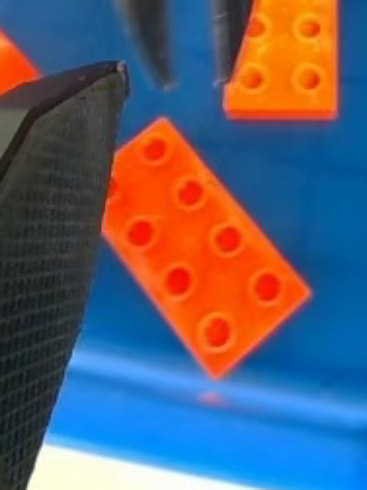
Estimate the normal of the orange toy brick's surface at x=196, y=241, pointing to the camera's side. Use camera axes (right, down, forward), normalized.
[-0.07, -0.21, -0.98]

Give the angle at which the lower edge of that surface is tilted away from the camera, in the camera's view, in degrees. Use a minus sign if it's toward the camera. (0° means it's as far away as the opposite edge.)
-12

